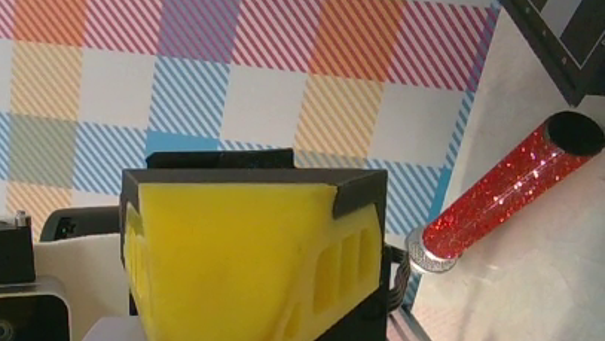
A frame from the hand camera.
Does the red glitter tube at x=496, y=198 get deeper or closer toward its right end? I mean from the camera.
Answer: Closer
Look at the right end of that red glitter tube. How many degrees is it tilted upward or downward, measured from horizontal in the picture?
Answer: Up by 39 deg
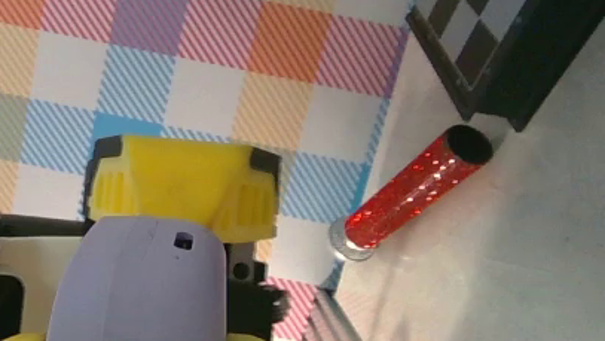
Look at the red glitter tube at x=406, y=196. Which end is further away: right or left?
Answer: Left
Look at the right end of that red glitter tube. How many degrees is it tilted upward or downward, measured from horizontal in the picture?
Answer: Up by 39 deg
